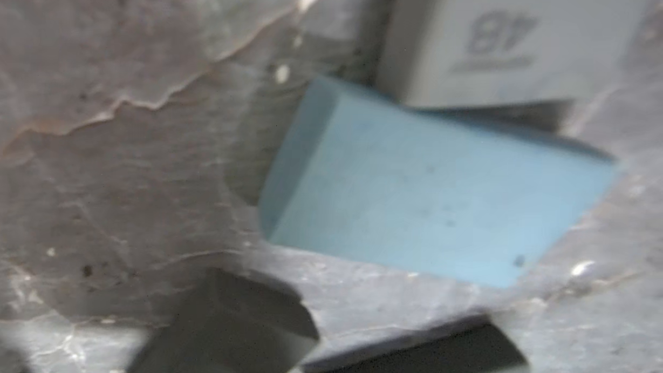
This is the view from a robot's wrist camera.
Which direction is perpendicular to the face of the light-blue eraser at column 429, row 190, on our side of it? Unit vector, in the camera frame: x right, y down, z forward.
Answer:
(0.38, 0.53, -0.75)
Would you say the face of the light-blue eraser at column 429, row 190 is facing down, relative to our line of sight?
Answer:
Yes.
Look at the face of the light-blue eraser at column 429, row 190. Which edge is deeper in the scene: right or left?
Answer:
The right edge.
